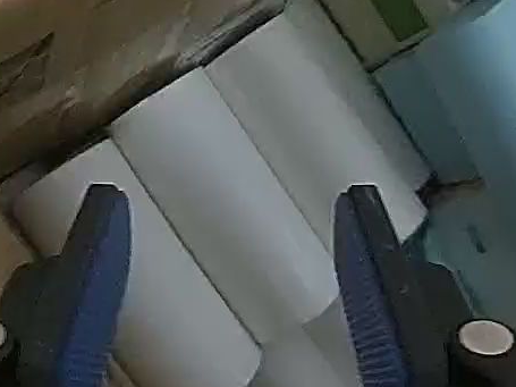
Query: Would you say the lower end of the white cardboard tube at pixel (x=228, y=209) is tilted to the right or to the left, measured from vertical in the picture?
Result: To the right
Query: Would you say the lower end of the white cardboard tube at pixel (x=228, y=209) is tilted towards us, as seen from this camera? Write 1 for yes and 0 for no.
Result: 0
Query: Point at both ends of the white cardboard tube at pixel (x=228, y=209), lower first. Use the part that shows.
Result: (x=303, y=323) and (x=155, y=92)
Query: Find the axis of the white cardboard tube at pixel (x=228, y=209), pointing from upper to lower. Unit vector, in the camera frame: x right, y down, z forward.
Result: x=0.53, y=0.84, z=0.14
